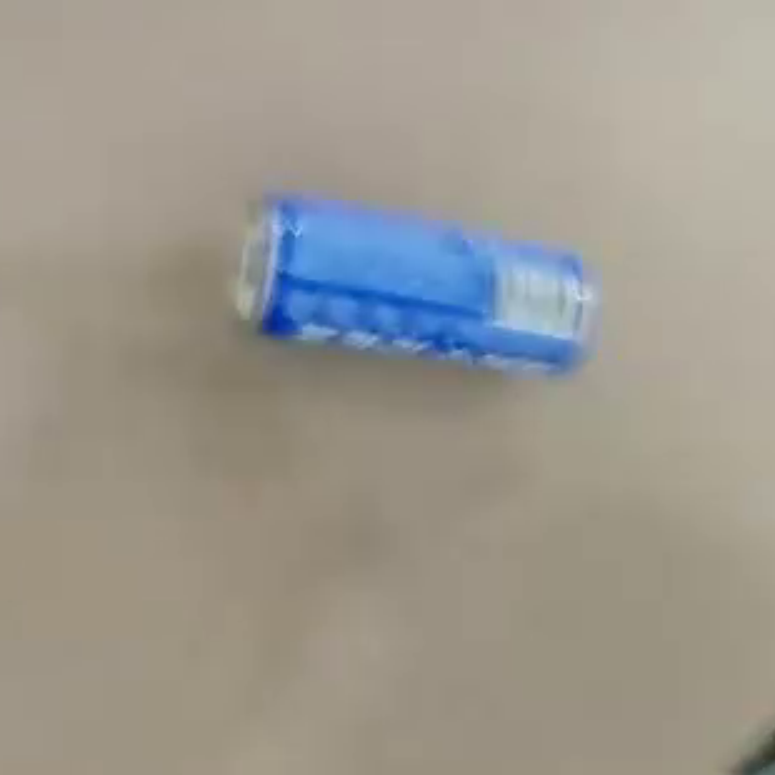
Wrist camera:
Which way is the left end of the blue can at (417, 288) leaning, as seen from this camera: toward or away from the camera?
Toward.

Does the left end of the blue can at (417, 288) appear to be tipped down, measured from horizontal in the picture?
Nope.

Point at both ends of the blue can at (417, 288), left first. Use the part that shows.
(240, 255) and (592, 329)

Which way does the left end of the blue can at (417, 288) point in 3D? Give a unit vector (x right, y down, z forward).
[-0.93, -0.16, -0.33]

